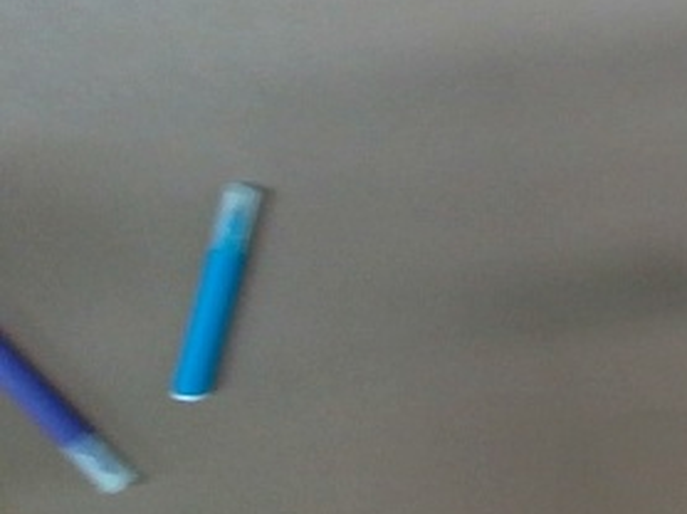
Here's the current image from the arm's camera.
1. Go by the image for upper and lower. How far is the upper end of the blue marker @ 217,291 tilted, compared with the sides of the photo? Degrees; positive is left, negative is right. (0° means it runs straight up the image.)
-15
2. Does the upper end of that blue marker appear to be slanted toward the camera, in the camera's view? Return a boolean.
true
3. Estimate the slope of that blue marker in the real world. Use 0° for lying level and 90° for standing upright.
3°
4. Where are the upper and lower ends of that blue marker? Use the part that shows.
245,184 and 188,400
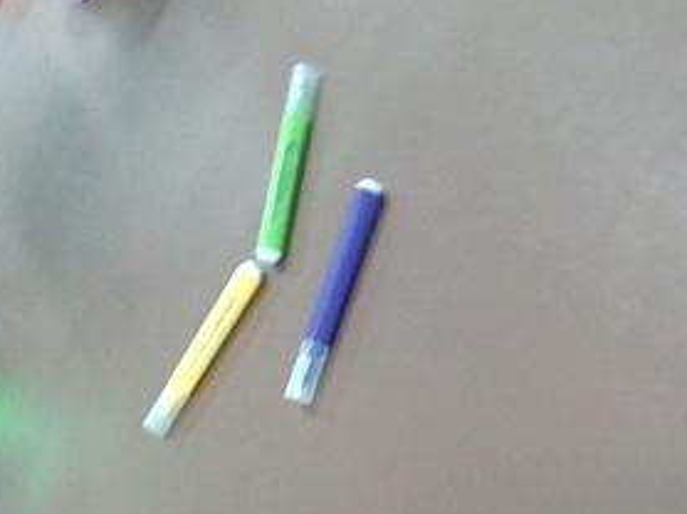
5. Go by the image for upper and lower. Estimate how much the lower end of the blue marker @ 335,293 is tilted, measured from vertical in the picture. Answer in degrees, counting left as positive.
20
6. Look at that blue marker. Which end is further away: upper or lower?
the upper end
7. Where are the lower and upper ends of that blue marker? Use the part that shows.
296,402 and 376,181
